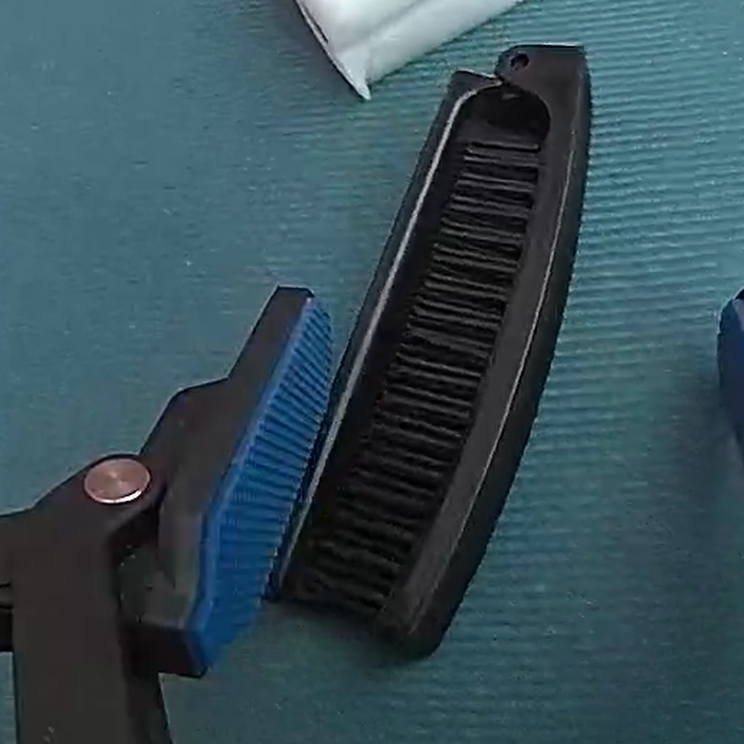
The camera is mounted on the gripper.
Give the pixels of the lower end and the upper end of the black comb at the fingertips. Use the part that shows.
[360, 637] and [543, 37]
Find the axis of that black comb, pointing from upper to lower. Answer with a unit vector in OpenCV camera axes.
x=-0.31, y=0.92, z=-0.24
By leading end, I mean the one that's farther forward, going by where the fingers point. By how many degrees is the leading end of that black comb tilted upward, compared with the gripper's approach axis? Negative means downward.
39
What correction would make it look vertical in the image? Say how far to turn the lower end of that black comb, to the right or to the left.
turn it to the right by 17°
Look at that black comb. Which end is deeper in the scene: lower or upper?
the upper end
